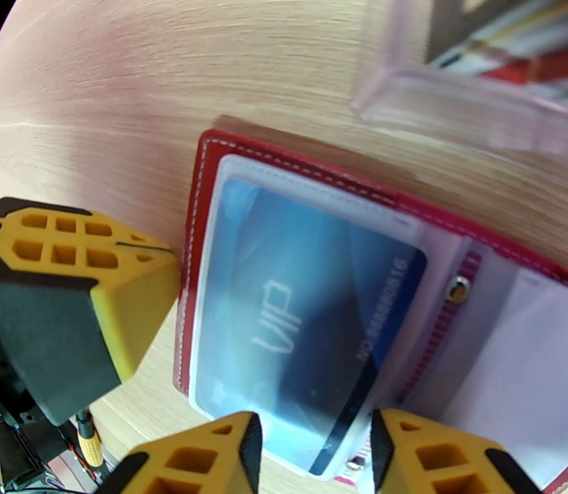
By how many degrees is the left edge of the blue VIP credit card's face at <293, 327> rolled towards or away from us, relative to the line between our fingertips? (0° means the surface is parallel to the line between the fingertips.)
away by 24°
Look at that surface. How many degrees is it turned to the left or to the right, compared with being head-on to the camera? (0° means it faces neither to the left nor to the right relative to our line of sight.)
left by 29°
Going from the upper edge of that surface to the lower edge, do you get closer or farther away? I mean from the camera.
farther away
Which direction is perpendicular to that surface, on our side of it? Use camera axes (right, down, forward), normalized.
(-0.47, 0.19, -0.86)
